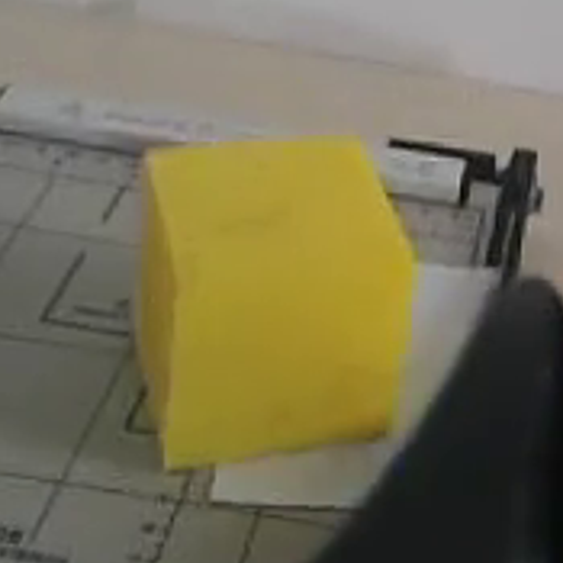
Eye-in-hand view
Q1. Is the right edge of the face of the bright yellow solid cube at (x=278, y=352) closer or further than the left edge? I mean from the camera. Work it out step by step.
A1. Normal (right, down, forward): (0.22, 0.59, -0.78)
Result: further

